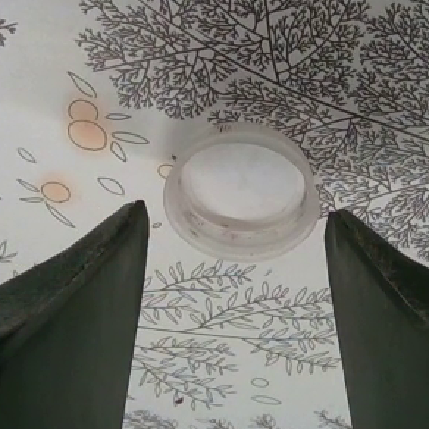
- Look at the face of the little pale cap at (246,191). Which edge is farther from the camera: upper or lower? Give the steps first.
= Normal (right, down, forward): x=-0.09, y=0.64, z=-0.76
Result: lower
